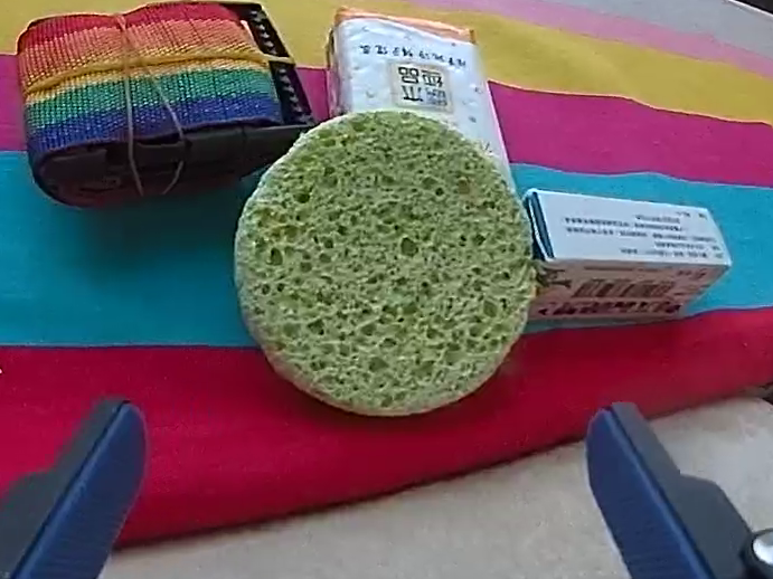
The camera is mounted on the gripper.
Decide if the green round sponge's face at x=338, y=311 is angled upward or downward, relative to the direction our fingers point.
Up.
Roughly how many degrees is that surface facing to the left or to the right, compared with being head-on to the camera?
Right by 12°.
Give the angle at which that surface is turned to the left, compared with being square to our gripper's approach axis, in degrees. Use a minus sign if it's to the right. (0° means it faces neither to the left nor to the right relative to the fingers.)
-15
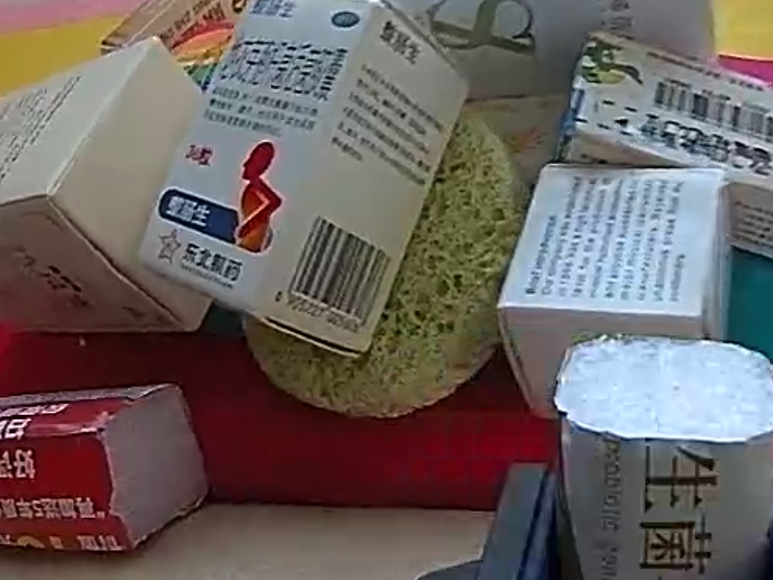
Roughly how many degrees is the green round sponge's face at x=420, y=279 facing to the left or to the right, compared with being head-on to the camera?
Left by 31°.
